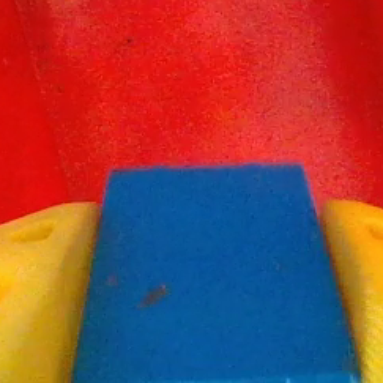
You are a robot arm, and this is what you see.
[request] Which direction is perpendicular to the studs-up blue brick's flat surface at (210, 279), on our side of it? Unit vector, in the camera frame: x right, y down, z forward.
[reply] x=-0.05, y=-0.74, z=-0.67
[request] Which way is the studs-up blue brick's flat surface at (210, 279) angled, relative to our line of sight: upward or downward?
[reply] Up
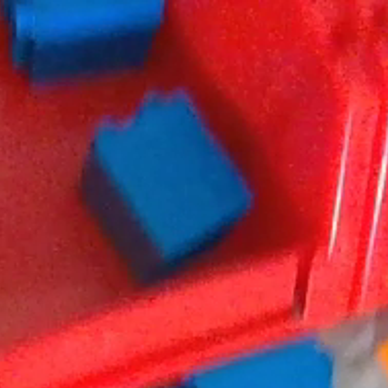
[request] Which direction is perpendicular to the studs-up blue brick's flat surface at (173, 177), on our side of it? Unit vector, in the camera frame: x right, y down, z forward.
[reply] x=0.25, y=-0.40, z=-0.88
